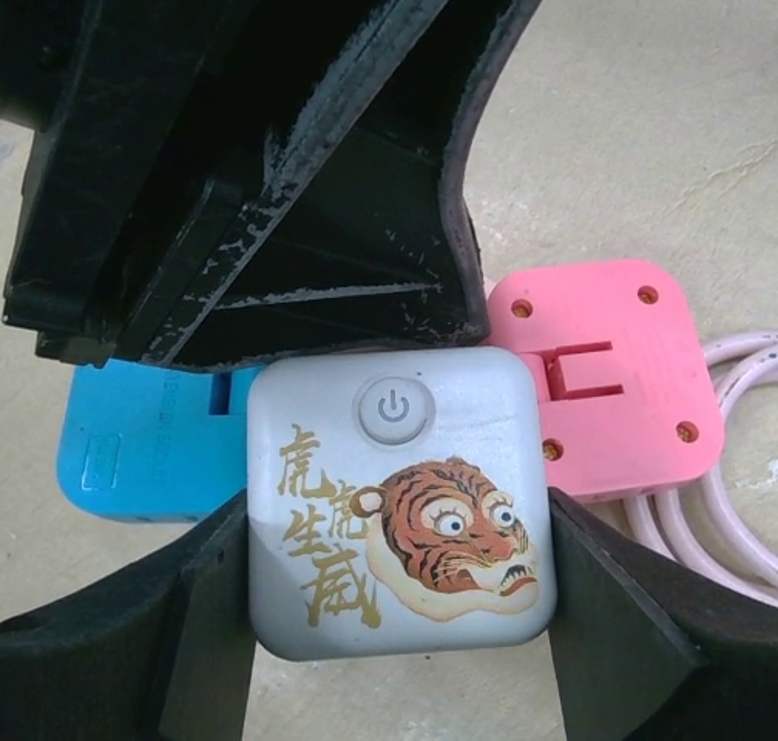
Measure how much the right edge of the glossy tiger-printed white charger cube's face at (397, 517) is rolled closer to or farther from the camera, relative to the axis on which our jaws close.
3° farther from the camera
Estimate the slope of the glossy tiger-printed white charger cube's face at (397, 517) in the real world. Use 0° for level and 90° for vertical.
15°
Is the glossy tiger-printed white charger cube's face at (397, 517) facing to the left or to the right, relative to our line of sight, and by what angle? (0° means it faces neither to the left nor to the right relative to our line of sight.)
2° to the right
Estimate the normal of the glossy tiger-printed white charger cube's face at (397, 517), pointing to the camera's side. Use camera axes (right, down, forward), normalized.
x=0.02, y=-0.24, z=-0.97
